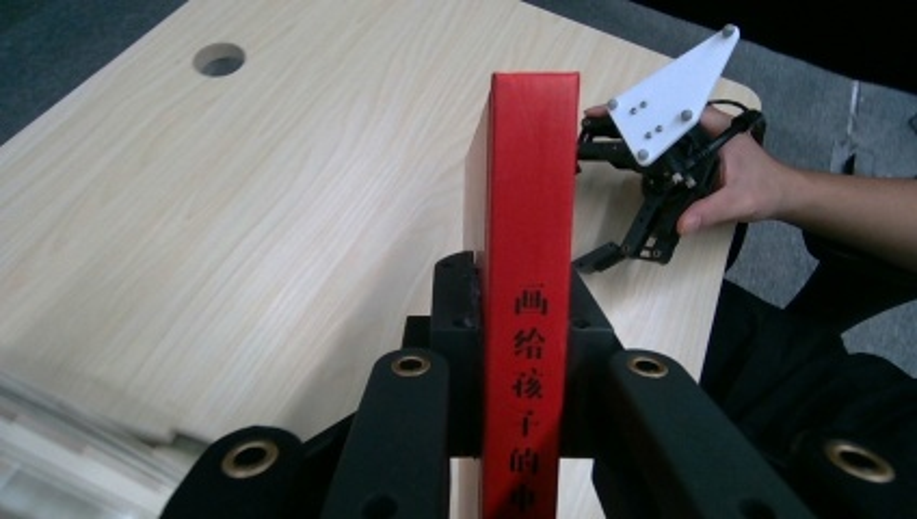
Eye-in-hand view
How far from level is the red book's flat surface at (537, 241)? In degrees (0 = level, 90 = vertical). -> 39°
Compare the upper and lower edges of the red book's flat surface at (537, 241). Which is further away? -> lower
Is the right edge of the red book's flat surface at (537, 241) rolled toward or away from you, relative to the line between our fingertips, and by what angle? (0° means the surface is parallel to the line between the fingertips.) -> 1° toward
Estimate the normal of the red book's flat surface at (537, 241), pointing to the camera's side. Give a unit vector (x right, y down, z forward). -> (-0.02, 0.19, -0.98)
